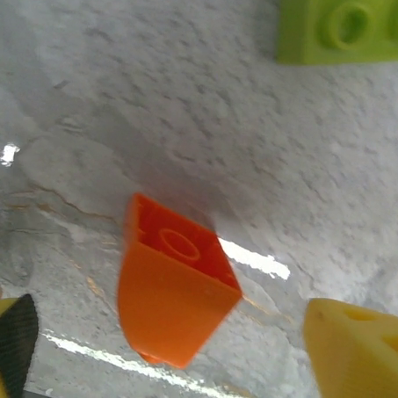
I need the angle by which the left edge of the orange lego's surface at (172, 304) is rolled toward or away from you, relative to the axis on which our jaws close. toward me by 1°
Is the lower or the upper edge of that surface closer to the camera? the upper edge
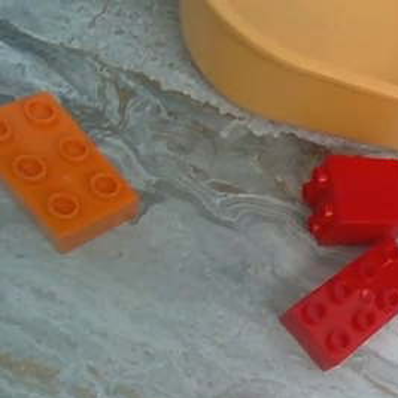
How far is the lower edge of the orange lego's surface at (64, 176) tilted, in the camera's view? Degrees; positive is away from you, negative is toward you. -24
